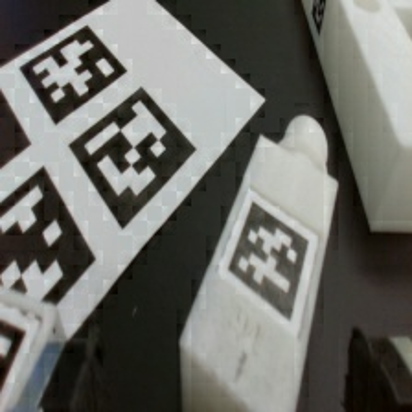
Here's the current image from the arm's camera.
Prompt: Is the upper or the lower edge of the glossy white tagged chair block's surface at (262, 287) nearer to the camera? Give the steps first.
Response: Normal (right, down, forward): [0.03, -0.72, -0.70]
Result: the lower edge

